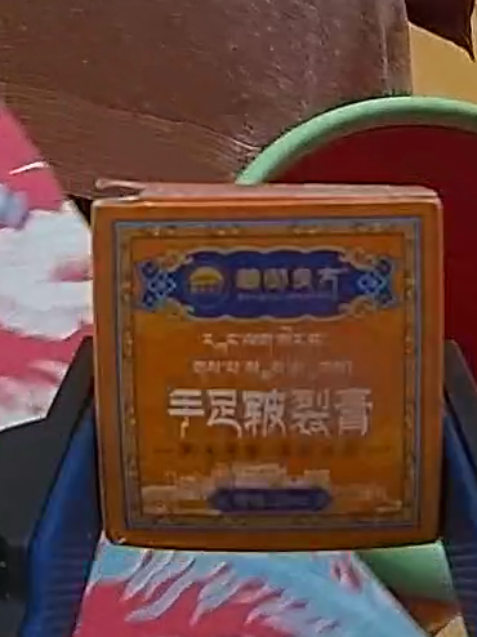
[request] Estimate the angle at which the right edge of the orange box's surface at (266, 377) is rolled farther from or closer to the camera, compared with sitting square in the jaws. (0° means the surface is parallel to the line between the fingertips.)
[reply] 0°
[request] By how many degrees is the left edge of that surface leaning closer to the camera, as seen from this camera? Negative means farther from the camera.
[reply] 0
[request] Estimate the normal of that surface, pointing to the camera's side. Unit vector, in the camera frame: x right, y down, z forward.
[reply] (-0.04, 0.07, -1.00)
